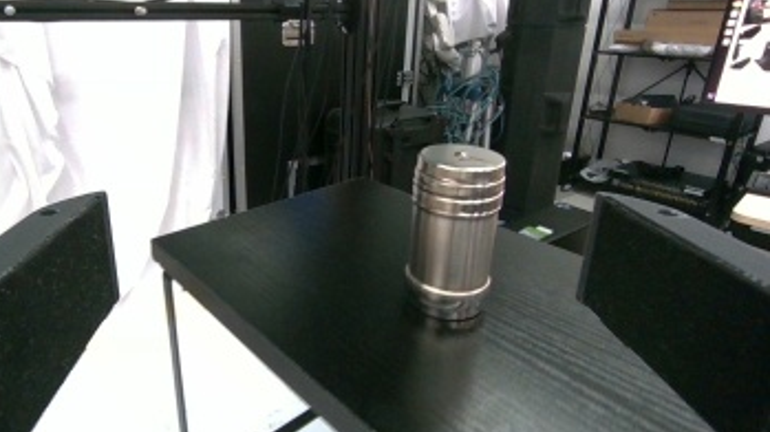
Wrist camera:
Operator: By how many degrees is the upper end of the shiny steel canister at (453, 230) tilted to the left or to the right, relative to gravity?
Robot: 0 degrees.
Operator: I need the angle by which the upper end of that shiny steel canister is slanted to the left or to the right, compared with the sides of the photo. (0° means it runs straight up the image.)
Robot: 7 degrees to the right.
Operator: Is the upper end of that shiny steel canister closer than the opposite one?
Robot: Yes.
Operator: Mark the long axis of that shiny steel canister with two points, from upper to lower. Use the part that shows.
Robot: (464, 145) and (441, 318)
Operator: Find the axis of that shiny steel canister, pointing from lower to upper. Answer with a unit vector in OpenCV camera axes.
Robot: [0.07, -0.91, -0.40]
